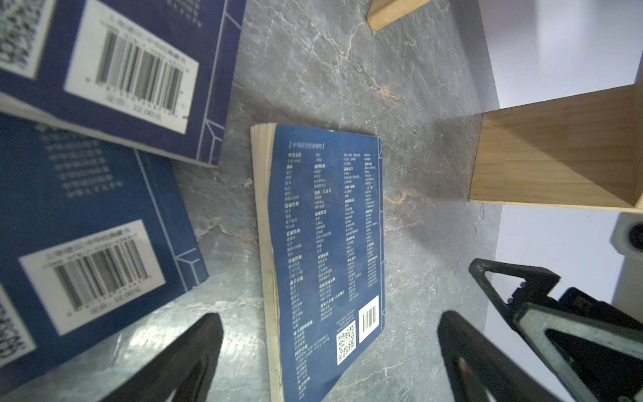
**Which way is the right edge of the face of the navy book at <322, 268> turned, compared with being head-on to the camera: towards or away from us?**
Away from us.

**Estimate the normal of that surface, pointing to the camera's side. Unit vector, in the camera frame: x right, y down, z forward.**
[0.70, 0.05, -0.71]

